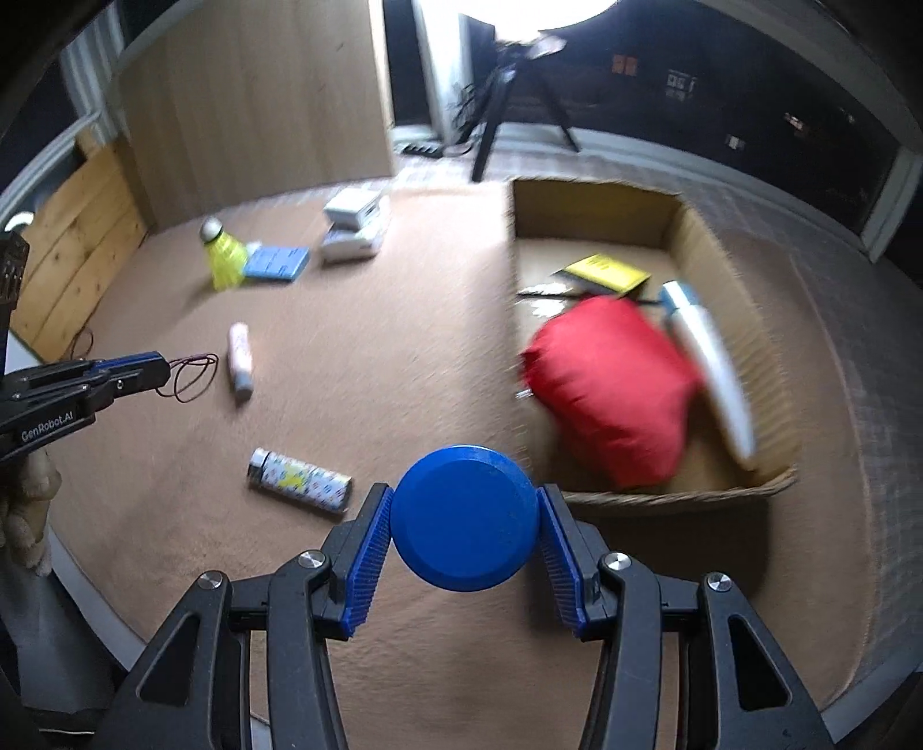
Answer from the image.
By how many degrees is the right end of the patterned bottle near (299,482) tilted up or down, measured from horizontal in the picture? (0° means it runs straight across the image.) down by 21°
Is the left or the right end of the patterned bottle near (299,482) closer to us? right
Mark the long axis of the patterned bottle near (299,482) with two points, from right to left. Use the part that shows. (350,501) and (249,462)
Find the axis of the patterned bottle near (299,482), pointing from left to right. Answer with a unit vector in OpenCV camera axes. x=0.96, y=0.18, z=-0.21
